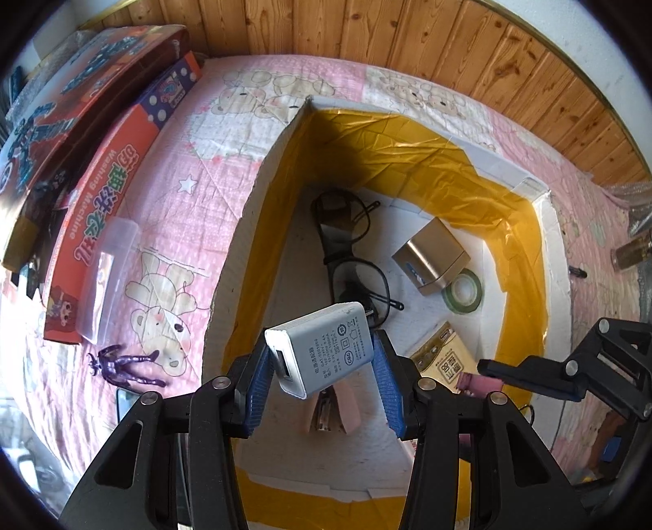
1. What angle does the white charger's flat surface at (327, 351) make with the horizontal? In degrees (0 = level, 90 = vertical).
32 deg
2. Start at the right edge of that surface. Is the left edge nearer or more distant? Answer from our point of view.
nearer
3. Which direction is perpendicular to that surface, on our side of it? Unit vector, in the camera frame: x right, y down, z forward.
x=0.59, y=-0.22, z=-0.78
